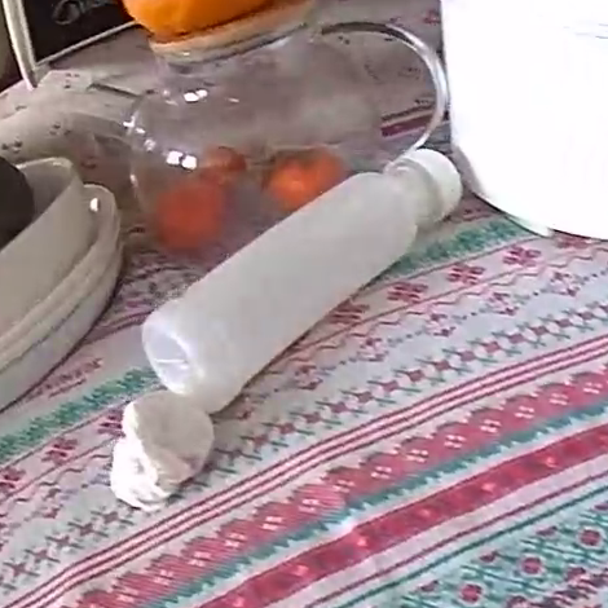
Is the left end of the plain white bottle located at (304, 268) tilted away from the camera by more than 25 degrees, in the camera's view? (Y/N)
N
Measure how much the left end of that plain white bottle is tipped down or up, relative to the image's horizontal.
38 degrees down
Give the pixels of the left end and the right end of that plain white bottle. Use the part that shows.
(166, 388) and (453, 163)
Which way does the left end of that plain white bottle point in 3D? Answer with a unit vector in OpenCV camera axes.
x=-0.66, y=0.54, z=-0.52
